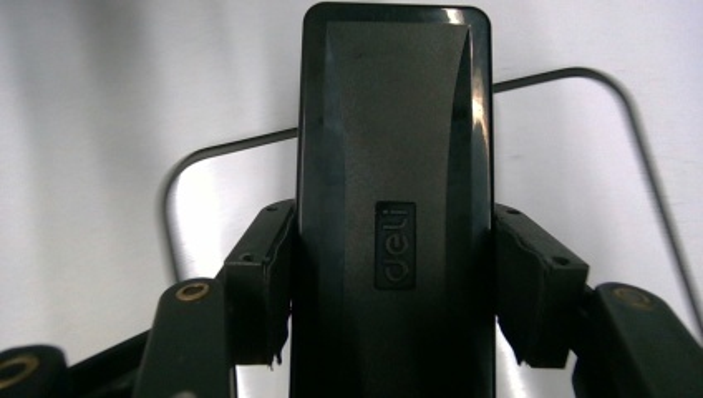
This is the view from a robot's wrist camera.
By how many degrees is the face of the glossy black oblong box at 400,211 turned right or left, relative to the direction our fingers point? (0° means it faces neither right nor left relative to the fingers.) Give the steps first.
Normal (right, down, forward): [0.00, -0.09, -1.00]
Fingers: [-0.01, -0.31, 0.95]
Result: Left by 1 degree.
